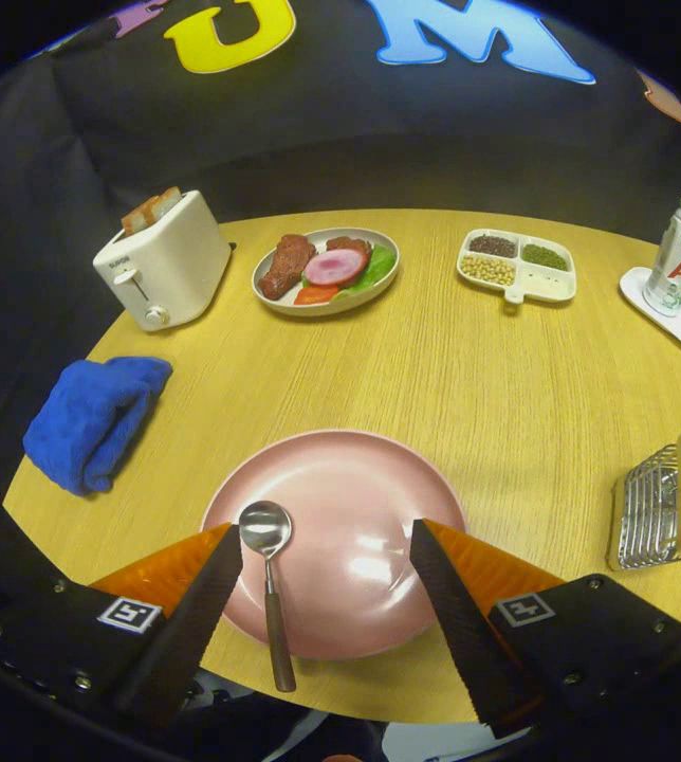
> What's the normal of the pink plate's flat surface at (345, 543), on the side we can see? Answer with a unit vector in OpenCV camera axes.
(-0.20, -0.56, -0.81)
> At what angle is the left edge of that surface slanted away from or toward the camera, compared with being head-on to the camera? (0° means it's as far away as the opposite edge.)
10 deg away
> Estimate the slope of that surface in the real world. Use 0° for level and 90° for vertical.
2 deg
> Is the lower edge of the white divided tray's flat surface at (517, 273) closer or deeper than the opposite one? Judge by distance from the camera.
closer
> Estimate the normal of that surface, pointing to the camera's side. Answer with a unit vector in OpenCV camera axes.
(-0.17, -0.60, -0.78)
